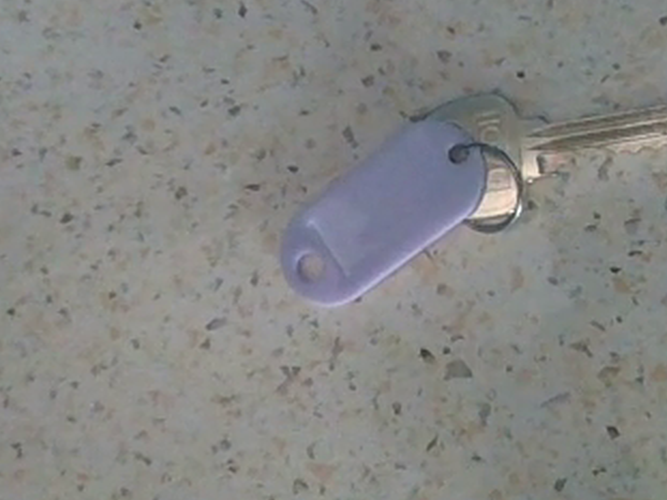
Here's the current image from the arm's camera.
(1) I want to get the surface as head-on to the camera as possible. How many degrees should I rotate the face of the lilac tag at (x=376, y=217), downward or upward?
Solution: 0°
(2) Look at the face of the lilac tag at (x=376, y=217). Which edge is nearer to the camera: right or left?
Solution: Right
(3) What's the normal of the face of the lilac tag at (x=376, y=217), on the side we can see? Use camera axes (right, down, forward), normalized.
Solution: x=-0.33, y=0.03, z=-0.94
